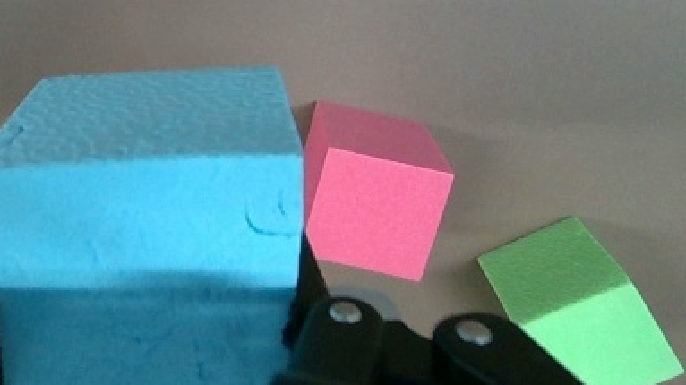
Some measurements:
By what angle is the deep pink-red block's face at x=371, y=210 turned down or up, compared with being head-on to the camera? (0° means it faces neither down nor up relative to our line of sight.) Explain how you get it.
Normal (right, down, forward): [0.11, 0.46, -0.88]
Result: Down by 29°

